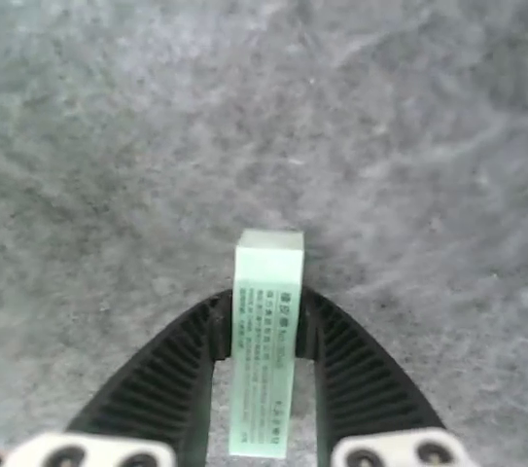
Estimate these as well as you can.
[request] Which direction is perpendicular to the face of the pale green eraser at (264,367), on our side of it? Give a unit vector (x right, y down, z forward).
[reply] (-0.11, 0.27, -0.96)
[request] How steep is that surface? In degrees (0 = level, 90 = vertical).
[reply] 4°
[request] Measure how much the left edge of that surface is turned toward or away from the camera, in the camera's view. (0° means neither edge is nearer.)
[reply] Away by 7°
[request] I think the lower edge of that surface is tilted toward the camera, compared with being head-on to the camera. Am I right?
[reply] No
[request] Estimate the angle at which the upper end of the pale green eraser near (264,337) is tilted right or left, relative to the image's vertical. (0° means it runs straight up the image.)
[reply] Right by 4°
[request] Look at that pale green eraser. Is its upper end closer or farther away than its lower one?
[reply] Closer
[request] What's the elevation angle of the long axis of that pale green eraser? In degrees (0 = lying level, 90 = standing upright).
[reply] 2°
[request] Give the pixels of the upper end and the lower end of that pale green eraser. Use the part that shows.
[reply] (271,230) and (257,458)
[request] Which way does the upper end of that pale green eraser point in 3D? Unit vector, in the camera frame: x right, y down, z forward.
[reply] (0.05, -0.95, -0.29)
